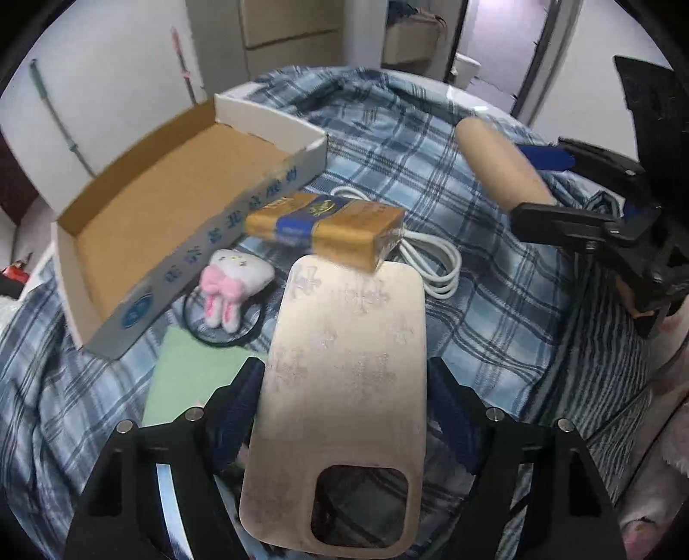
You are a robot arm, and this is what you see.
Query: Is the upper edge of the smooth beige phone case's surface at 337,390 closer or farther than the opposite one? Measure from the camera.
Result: Farther.
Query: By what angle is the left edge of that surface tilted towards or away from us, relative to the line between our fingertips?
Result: Away by 1°.
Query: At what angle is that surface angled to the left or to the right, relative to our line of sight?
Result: Left by 2°.
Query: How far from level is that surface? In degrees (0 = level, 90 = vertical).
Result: 8°.
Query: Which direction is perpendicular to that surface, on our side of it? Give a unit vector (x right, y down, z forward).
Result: (0.00, -0.59, -0.81)
